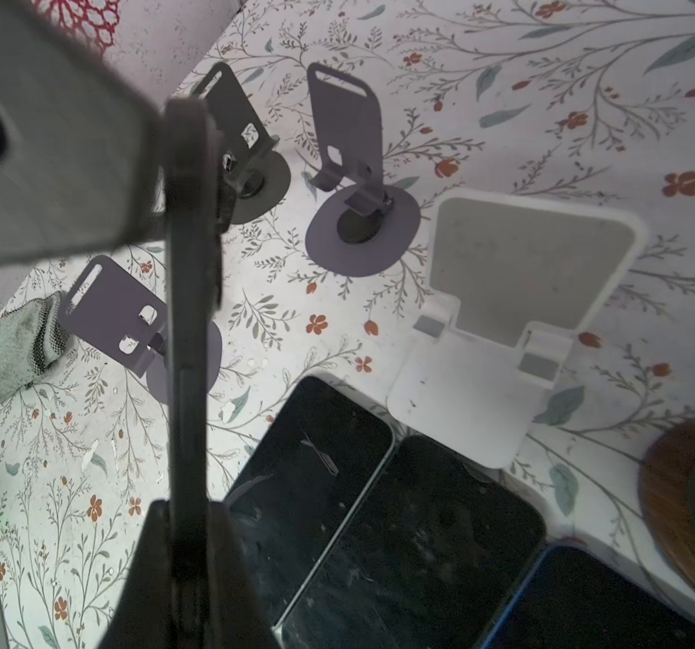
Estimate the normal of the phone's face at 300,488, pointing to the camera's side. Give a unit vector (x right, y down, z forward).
[-0.18, -0.35, -0.92]
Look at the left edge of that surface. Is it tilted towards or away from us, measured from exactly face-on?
Away
